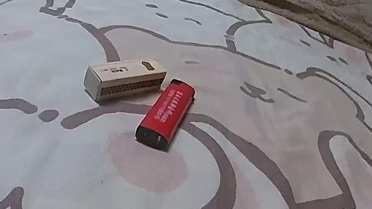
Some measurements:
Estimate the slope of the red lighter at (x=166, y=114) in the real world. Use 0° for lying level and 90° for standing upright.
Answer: 0°
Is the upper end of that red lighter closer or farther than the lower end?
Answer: farther
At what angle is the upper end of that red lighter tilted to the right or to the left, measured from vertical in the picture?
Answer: 30° right
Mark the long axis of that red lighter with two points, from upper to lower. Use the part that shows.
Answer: (x=185, y=82) and (x=147, y=146)
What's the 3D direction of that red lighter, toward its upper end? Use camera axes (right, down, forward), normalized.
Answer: x=0.22, y=-0.44, z=0.87
